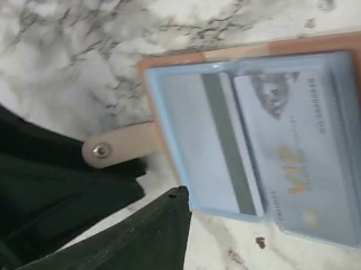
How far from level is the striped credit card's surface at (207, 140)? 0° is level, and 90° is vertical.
0 deg
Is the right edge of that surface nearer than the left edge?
yes
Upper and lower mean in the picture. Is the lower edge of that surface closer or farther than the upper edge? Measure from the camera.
farther
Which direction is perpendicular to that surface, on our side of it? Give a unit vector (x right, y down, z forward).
(-0.72, 0.39, -0.58)
